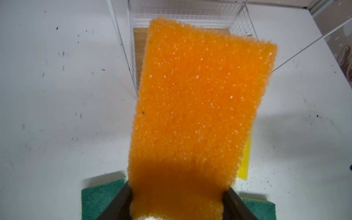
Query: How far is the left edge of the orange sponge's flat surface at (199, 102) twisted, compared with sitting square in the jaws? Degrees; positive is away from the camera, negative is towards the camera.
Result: 3
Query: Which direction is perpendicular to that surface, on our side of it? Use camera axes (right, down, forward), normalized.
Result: x=-0.04, y=0.19, z=-0.98
